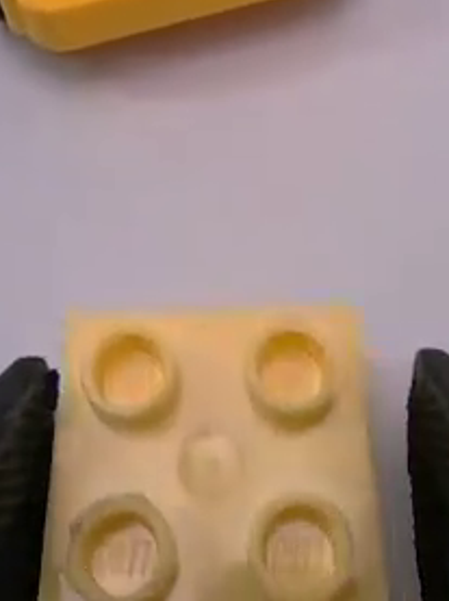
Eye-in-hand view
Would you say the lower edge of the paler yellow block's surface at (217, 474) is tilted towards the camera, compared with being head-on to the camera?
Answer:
Yes
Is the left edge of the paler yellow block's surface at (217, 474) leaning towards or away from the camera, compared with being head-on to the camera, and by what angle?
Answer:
Away by 2°
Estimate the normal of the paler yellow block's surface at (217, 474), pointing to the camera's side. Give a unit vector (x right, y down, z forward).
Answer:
[-0.03, -0.35, -0.93]
